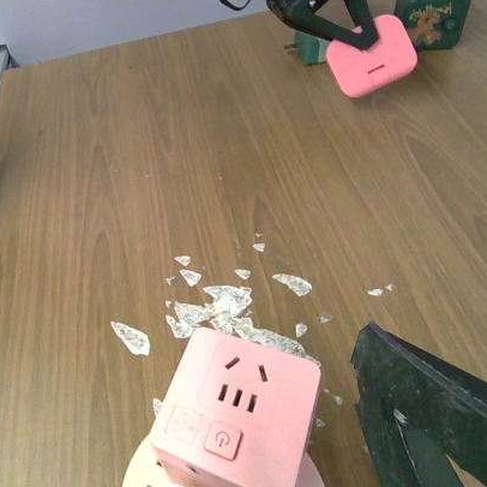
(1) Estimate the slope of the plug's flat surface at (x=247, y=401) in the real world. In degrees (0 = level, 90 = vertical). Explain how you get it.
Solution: Normal (right, down, forward): (-0.03, -0.63, -0.77)
Up: (-0.03, -0.62, -0.78)
Result: 1 degree.
